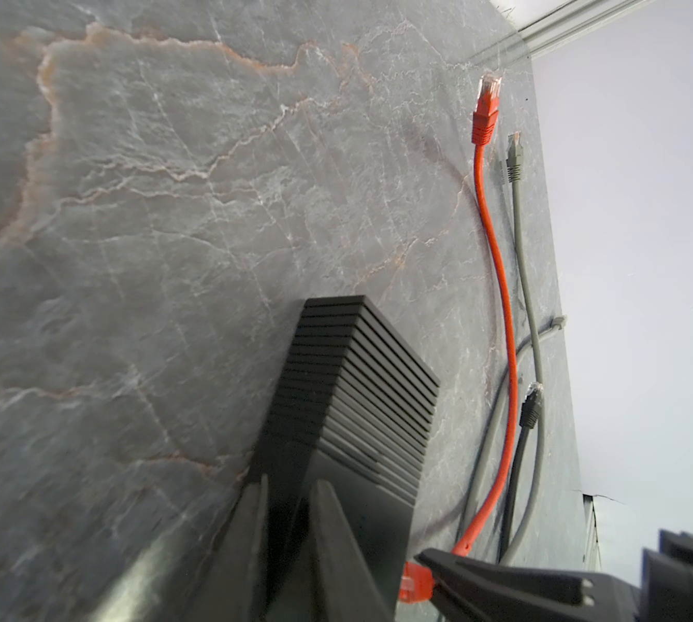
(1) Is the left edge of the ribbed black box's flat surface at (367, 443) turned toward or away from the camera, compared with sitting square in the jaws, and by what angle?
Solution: 41 deg toward
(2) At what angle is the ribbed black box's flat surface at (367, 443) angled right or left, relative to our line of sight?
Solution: 56 deg right
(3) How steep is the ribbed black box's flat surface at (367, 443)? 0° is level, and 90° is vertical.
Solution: 2 deg
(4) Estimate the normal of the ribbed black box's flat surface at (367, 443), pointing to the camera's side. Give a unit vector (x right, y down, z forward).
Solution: (0.79, -0.08, -0.61)
